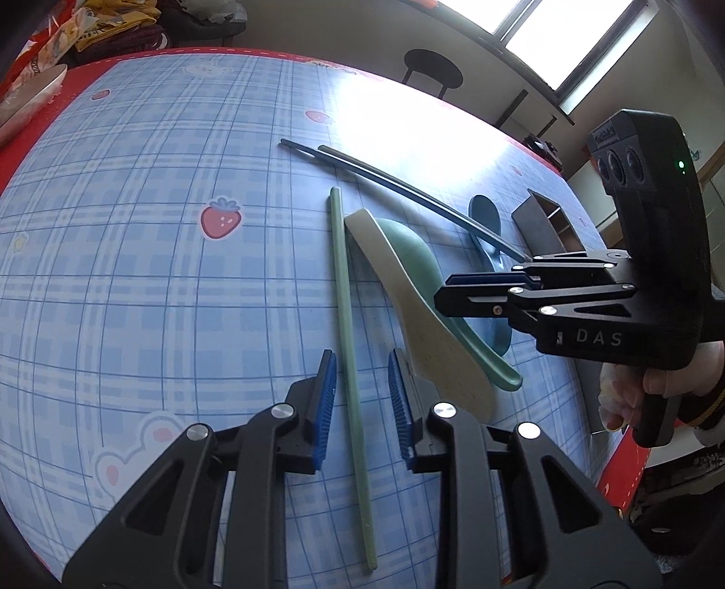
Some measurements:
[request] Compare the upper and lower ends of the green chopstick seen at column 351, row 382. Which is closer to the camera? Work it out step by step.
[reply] Ends: upper column 335, row 187; lower column 373, row 570
Axis, lower to upper (right, down, forward): [-0.10, -0.91, 0.41]
Result: Lower
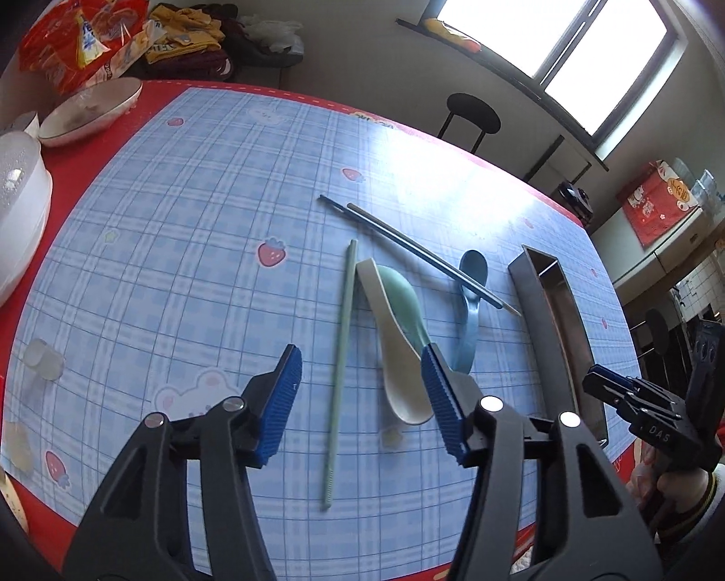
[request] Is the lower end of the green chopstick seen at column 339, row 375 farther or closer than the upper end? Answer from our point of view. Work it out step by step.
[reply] Ends: lower column 327, row 509; upper column 354, row 239
Axis, upper to lower (right, down, forward): [-0.07, 0.85, -0.52]
Result: Closer
